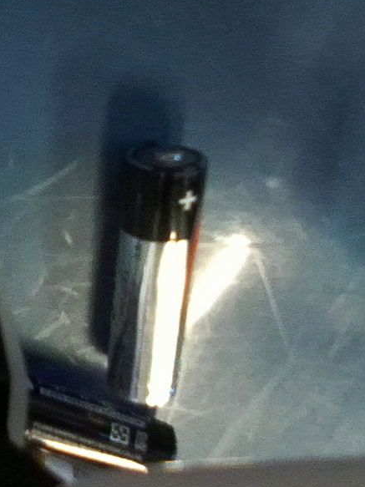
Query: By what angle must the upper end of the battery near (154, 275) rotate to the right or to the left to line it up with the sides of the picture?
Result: turn it 5 degrees left
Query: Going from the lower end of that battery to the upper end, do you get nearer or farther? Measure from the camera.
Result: nearer
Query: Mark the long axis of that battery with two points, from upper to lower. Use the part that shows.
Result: (166, 145) and (141, 405)
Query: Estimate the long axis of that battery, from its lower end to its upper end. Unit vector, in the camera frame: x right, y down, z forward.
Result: [0.09, -0.91, -0.41]
